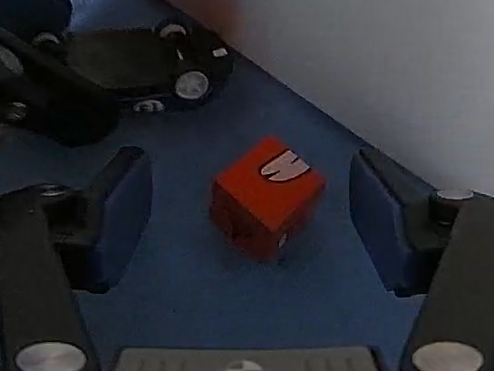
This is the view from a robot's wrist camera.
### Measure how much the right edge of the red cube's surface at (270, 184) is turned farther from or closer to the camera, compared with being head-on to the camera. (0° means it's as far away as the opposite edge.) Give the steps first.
Normal (right, down, forward): x=0.04, y=-0.46, z=-0.89
Result: 5 degrees farther

